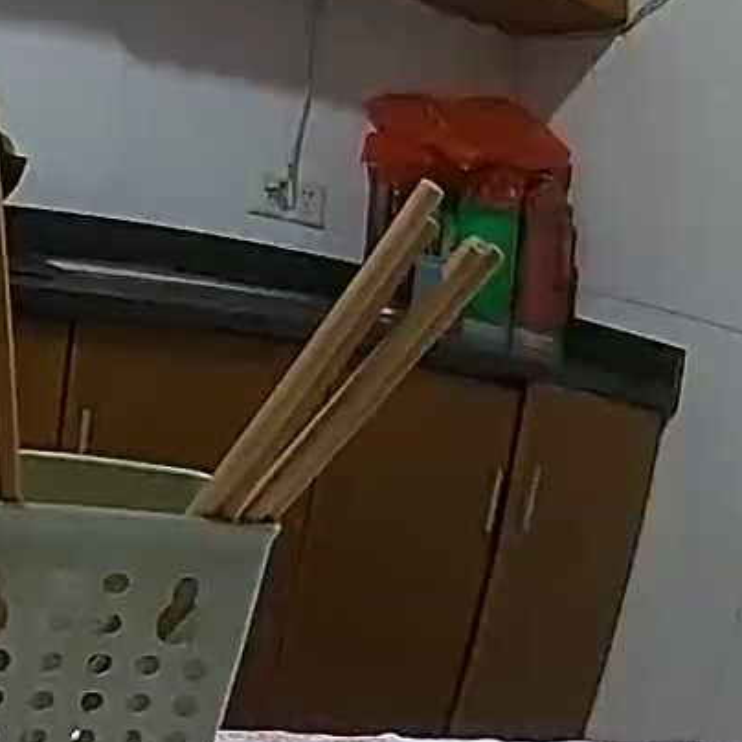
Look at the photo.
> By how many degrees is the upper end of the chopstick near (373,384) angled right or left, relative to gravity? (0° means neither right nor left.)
30° right
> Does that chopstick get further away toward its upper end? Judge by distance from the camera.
no
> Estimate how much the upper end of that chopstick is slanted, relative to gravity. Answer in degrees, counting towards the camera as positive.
10
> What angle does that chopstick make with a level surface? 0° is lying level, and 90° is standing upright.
59°
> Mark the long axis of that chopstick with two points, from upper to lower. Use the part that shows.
(490,244) and (249,523)
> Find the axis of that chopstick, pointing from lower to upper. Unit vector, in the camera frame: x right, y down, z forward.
(0.66, -0.72, -0.21)
